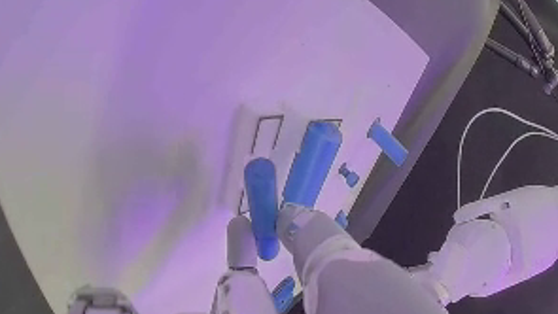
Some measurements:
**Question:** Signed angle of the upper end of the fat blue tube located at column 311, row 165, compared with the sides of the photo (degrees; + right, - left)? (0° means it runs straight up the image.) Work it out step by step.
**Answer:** Ends: upper column 334, row 124; lower column 289, row 207
Result: 28

